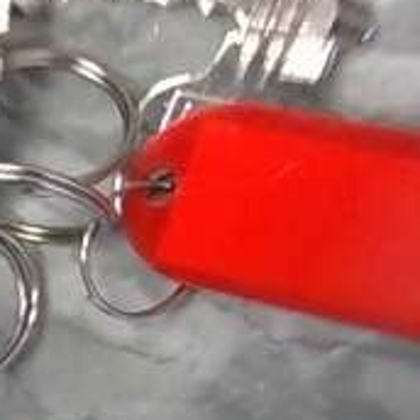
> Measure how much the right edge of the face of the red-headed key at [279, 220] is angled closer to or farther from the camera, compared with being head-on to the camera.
0 degrees
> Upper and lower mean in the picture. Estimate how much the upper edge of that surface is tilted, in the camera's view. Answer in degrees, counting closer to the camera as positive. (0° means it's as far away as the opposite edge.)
3
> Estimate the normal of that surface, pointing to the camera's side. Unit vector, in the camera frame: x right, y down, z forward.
[-0.05, 0.04, -1.00]
